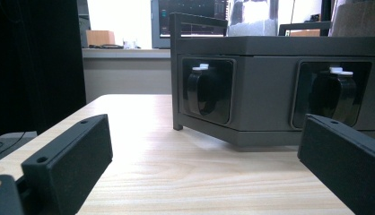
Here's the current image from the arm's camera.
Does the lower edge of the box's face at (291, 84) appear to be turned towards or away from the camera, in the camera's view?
Away from the camera
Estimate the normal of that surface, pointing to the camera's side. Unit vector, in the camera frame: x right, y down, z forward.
(0.04, 0.25, -0.97)
